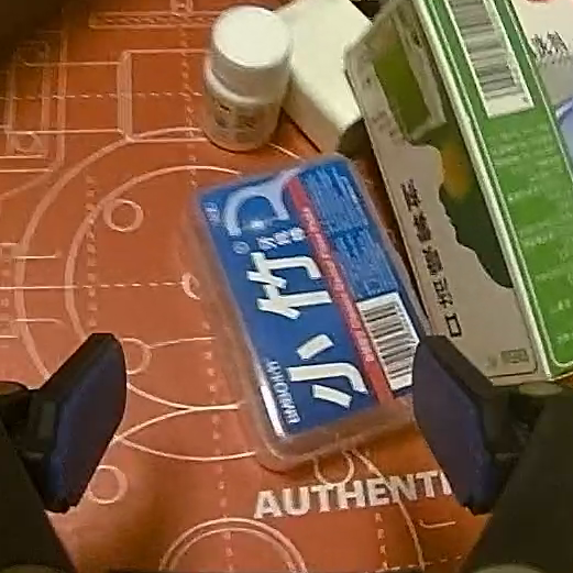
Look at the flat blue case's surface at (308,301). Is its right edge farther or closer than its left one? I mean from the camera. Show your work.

Normal (right, down, forward): x=0.17, y=-0.38, z=-0.91
Result: Farther

